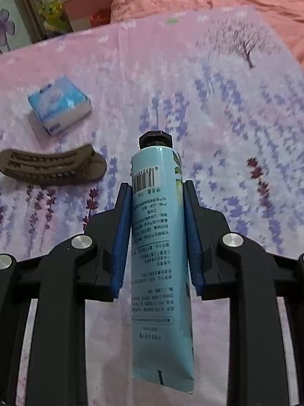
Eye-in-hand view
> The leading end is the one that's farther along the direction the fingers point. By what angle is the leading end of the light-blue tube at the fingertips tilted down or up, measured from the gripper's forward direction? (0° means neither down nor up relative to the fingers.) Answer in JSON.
{"direction": "up", "degrees": 41}
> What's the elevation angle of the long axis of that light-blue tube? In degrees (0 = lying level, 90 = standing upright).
11°
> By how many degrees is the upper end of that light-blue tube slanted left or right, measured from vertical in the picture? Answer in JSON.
{"direction": "left", "degrees": 1}
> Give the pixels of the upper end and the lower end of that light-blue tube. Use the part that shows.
x=159, y=131 and x=163, y=394
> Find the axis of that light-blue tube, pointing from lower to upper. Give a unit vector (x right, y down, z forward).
[0.00, -0.95, 0.30]
